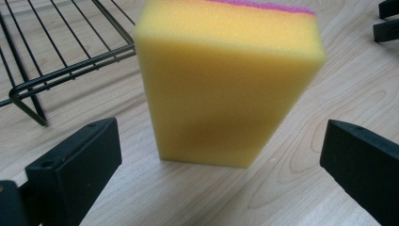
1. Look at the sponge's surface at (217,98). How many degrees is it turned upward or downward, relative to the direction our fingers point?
Down by 37 degrees
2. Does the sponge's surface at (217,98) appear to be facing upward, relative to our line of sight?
No
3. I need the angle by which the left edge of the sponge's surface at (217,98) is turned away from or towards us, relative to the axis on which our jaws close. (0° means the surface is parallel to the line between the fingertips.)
Away by 5 degrees
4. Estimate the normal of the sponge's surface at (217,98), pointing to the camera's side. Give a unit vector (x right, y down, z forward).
[-0.08, 0.81, -0.58]
